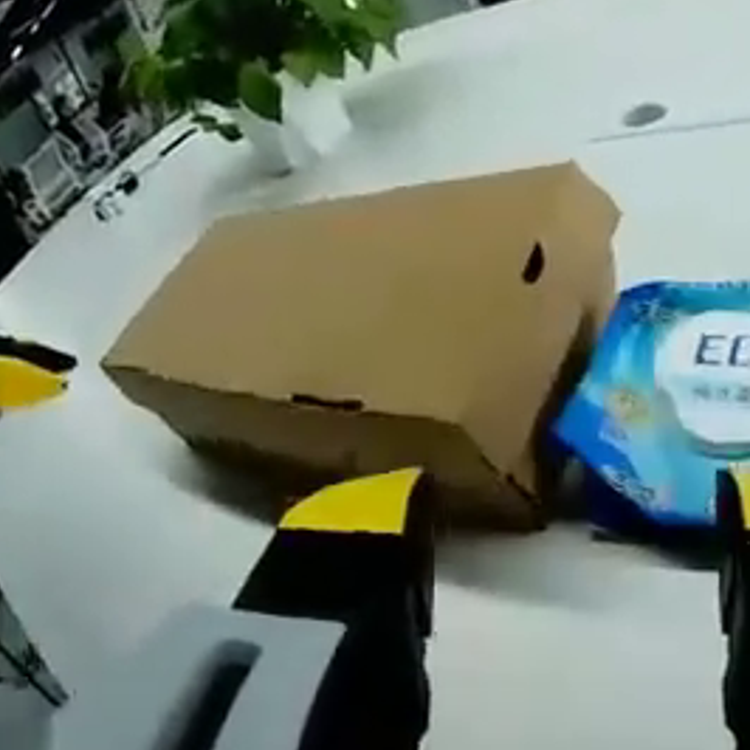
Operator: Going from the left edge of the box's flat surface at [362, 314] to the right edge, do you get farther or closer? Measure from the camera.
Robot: closer
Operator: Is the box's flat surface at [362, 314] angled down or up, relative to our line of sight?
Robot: up
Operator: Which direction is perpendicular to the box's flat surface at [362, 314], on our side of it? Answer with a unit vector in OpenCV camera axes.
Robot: x=-0.50, y=-0.60, z=-0.62
